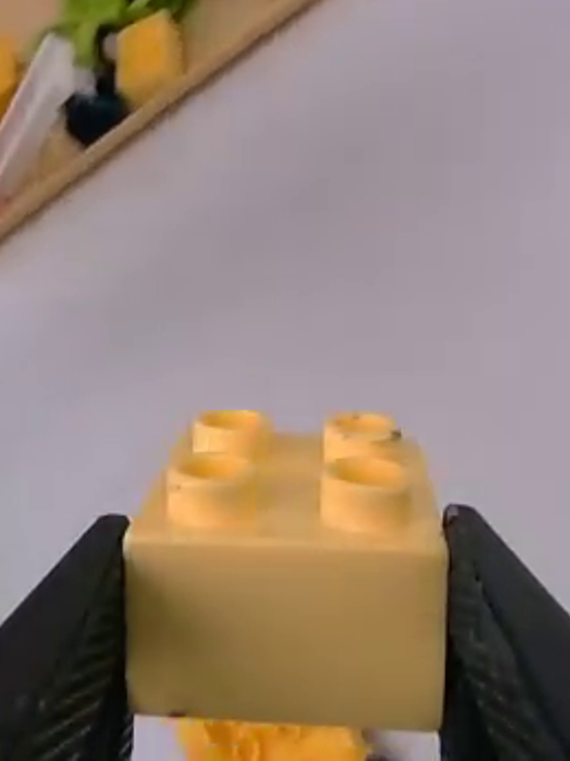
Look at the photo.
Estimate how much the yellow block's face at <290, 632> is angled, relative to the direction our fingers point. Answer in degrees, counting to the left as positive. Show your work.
Normal (right, down, forward): x=-0.08, y=0.31, z=-0.95
Fingers: x=0.00, y=-0.57, z=0.82
Result: 5
